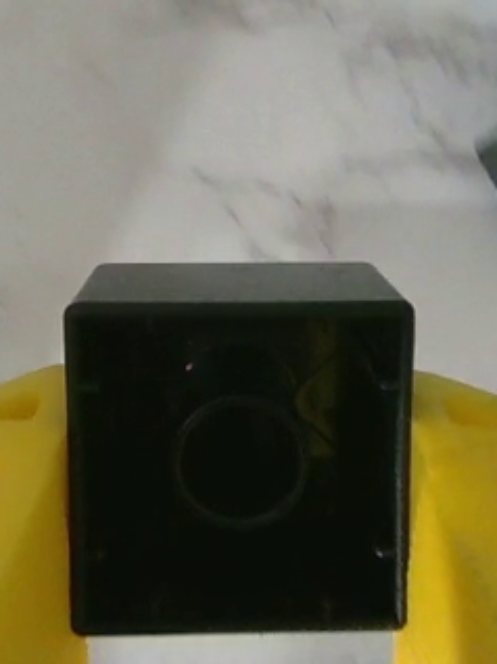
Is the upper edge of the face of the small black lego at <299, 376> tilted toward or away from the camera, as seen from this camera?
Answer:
Toward.
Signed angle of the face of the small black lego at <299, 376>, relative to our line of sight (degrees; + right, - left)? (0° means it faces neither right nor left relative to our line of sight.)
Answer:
8
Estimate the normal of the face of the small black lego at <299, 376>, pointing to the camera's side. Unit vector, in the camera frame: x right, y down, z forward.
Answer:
x=0.07, y=0.27, z=-0.96
